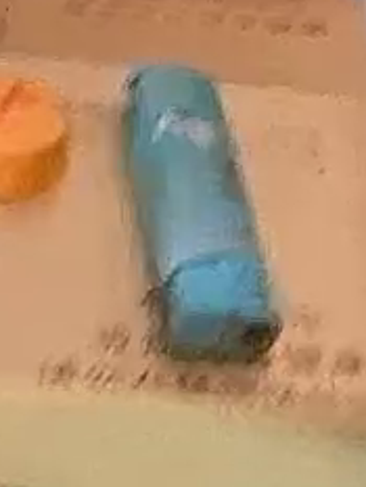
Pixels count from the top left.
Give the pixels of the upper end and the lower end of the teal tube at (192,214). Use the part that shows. (161,62) and (217,366)
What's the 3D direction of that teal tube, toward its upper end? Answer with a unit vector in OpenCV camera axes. (-0.11, -0.69, 0.71)
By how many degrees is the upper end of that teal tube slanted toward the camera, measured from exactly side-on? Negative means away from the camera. -48
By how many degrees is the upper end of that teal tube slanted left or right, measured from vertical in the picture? left by 10 degrees
